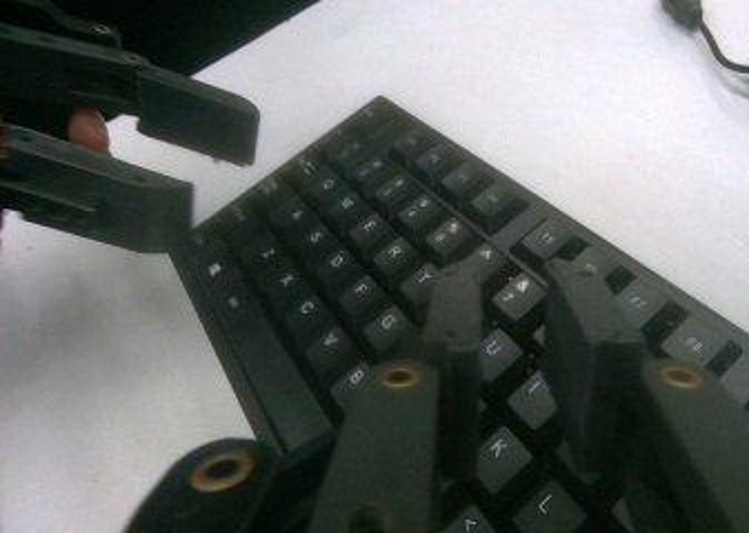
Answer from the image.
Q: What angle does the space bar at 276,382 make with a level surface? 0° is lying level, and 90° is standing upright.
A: 0 degrees.
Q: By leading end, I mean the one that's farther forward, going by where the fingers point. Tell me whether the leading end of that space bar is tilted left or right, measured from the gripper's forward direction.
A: Left.
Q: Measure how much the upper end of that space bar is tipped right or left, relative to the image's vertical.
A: 28 degrees left.
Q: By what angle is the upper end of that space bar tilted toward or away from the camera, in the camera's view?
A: 39 degrees away from the camera.
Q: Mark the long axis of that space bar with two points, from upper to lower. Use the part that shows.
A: 243,319 and 310,445
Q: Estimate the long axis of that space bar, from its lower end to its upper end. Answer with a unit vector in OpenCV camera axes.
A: [-0.47, -0.55, 0.69]
